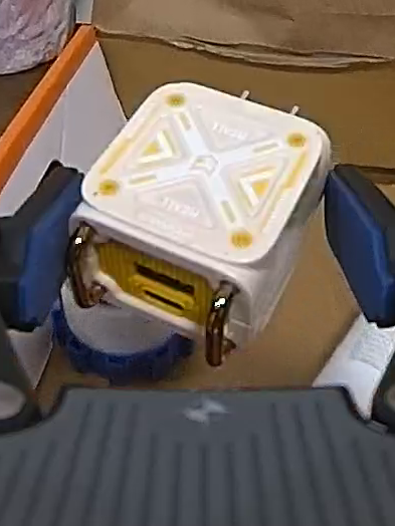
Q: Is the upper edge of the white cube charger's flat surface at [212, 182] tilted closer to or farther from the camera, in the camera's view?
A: farther
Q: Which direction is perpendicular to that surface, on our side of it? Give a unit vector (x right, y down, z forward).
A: x=0.01, y=-0.55, z=-0.83
